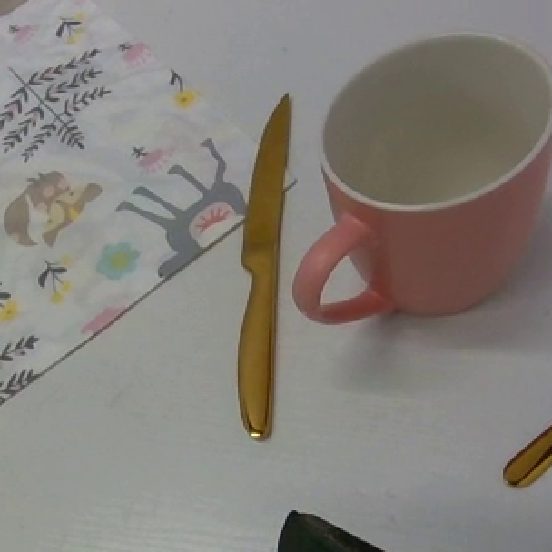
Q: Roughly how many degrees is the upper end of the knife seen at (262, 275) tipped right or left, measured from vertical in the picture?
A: 3° right
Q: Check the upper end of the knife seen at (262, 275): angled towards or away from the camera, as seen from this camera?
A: Away from the camera
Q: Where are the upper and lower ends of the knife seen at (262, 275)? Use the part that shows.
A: (272, 96) and (252, 439)
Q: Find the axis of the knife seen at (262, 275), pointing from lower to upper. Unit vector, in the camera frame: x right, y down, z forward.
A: (0.02, -0.84, 0.54)
